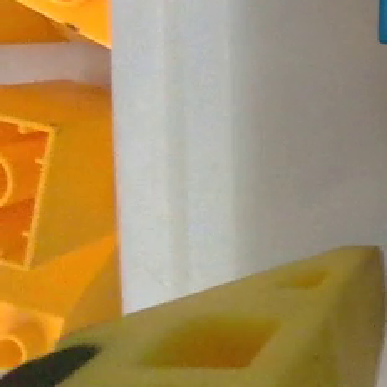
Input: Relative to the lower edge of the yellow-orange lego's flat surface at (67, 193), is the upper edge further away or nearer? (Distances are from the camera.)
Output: nearer
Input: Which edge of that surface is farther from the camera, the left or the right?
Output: right
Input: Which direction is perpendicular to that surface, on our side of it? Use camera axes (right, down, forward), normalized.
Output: x=0.79, y=0.27, z=-0.54
